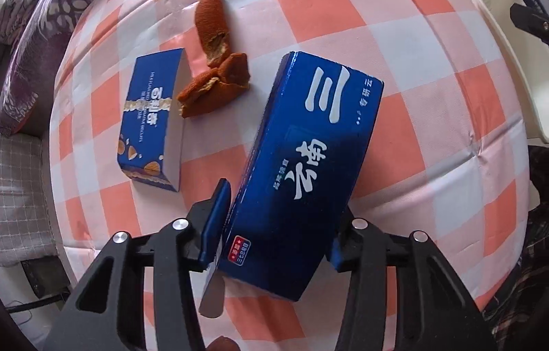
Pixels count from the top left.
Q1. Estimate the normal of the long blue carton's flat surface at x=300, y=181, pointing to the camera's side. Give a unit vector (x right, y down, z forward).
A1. [-0.04, 0.16, -0.99]

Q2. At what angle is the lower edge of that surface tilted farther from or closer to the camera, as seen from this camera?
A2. farther by 11 degrees

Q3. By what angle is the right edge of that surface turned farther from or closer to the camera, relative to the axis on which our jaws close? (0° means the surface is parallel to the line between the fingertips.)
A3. closer by 4 degrees

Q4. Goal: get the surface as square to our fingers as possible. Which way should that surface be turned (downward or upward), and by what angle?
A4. turn it down by 18 degrees

